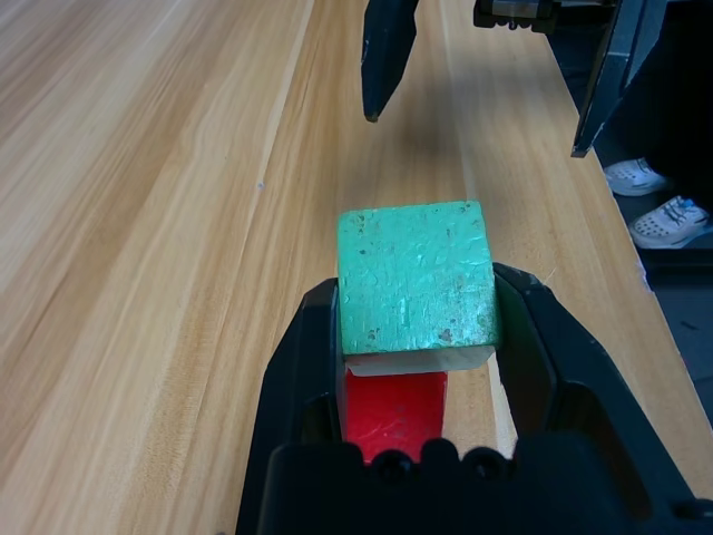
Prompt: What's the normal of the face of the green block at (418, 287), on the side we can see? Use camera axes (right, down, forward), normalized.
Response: [-0.08, -0.36, -0.93]

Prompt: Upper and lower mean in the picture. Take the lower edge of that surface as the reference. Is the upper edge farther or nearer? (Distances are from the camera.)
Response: Farther.

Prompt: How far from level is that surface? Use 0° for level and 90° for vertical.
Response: 15°.

